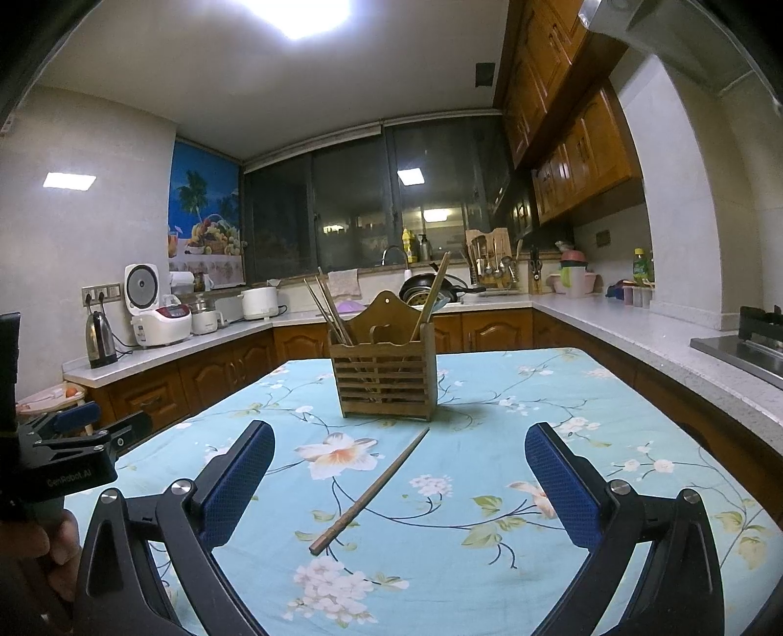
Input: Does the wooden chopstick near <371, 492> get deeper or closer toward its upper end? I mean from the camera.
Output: Deeper.
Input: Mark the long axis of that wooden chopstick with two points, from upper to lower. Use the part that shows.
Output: <428, 426> and <311, 553>
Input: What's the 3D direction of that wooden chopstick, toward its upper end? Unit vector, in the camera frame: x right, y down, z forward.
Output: [0.48, -0.16, 0.87]
